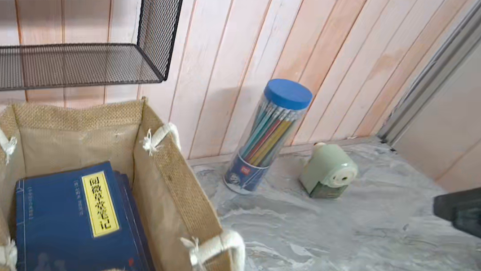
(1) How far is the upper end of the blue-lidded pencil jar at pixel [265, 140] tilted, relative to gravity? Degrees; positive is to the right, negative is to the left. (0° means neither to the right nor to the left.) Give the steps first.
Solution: Ends: upper [298, 82]; lower [235, 191]
Axis, lower to upper (right, down, forward): [0.36, -0.76, -0.53]
Up: [0.31, -0.78, -0.54]
Result: 3
